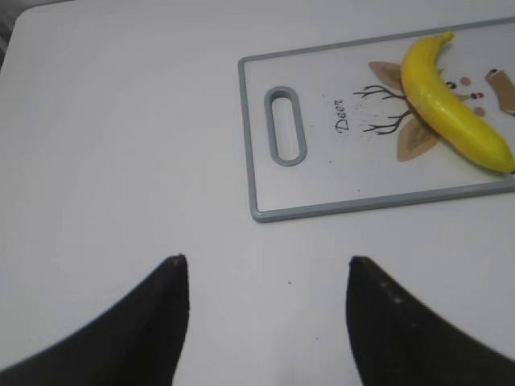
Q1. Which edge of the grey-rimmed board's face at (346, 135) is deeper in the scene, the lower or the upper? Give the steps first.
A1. Normal (right, down, forward): x=-0.10, y=-0.45, z=-0.89
Result: The upper edge

